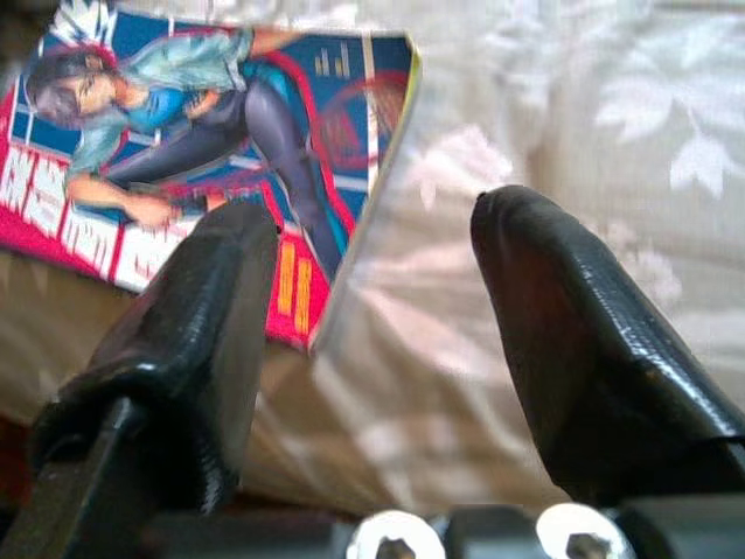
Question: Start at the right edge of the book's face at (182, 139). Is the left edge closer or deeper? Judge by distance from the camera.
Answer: deeper

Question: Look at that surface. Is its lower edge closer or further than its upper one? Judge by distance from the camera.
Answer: closer

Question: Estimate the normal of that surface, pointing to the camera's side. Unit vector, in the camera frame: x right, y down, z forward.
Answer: x=-0.12, y=-0.33, z=-0.94

